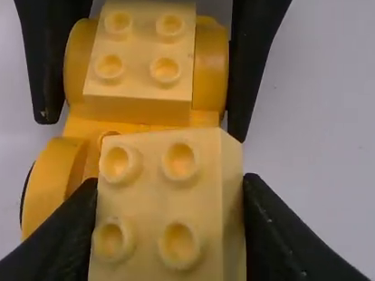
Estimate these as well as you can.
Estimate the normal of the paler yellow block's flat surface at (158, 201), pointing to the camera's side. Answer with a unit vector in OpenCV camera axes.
(-0.12, -0.19, -0.97)
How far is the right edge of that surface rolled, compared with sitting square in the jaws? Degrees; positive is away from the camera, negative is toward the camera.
-9
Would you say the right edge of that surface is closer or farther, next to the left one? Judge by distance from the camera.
Closer.
